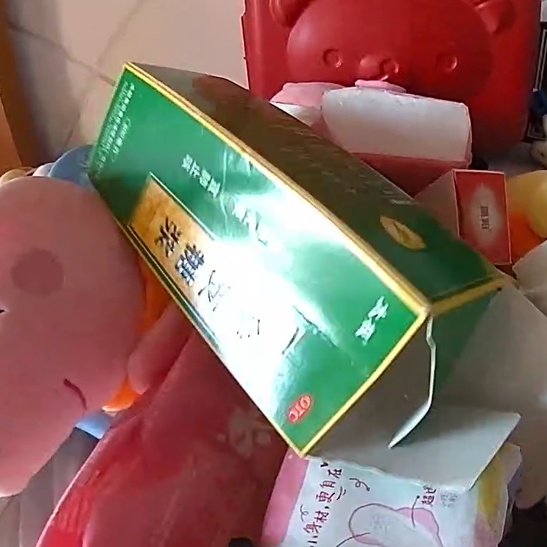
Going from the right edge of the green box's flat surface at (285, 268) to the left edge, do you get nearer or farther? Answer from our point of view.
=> Farther.
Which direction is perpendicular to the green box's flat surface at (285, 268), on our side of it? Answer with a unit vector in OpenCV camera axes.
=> [-0.64, -0.02, -0.77]
